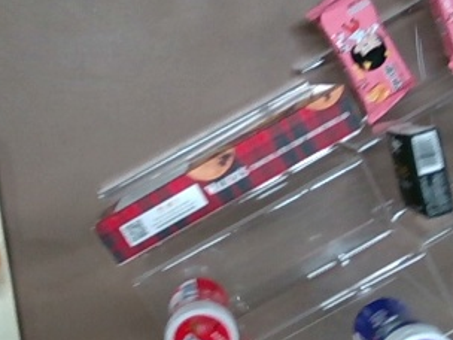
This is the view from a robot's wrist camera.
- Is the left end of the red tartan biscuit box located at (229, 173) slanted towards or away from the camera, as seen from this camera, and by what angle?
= 0 deg.
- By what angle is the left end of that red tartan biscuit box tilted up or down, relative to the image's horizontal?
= Down by 30 deg.
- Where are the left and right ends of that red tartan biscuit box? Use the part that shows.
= (105, 246) and (354, 100)
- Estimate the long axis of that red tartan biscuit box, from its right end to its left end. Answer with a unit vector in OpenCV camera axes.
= x=-0.86, y=0.50, z=0.00
